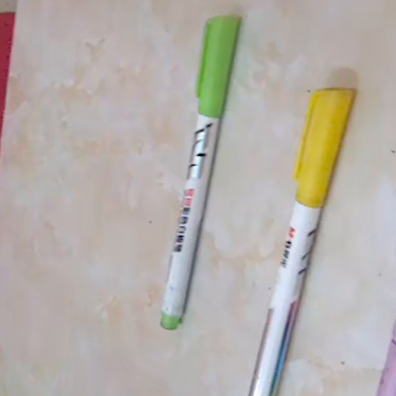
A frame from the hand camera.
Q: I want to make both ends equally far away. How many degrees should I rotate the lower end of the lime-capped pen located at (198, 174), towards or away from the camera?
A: turn it towards the camera by 12 degrees
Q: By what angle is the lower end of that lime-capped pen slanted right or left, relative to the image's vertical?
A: left by 10 degrees
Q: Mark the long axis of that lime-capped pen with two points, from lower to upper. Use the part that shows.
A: (170, 329) and (226, 14)
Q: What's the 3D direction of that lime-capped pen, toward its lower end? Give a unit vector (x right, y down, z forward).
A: x=-0.18, y=0.95, z=0.24
